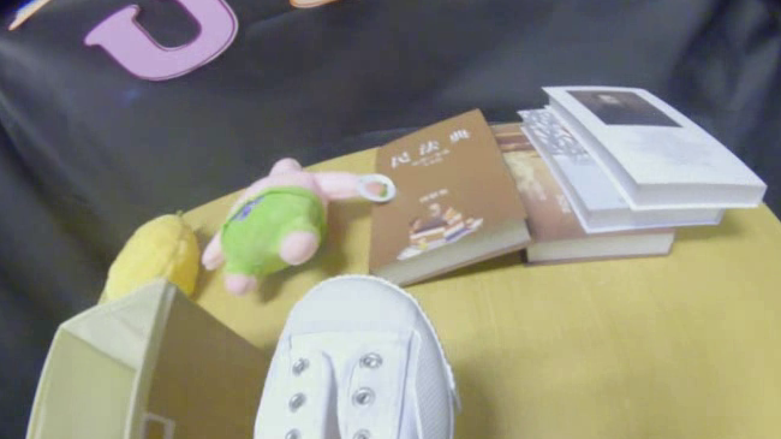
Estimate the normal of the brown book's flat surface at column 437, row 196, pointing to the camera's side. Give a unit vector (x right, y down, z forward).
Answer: (-0.53, -0.64, -0.55)
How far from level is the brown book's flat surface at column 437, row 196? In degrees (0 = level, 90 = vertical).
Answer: 14°
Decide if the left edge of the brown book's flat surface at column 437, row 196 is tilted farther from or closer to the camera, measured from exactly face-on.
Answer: farther from the camera
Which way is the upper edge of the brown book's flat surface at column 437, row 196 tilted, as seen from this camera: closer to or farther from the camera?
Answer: farther from the camera
